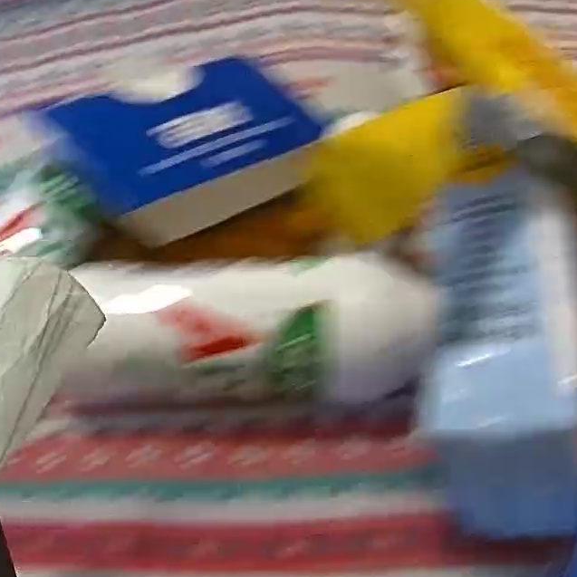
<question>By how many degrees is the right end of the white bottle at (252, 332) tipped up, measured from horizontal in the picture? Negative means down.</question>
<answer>-2</answer>
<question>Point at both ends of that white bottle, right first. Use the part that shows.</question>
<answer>(437, 339) and (63, 328)</answer>
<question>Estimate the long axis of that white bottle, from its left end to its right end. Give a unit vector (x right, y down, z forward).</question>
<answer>[1.00, 0.01, 0.01]</answer>
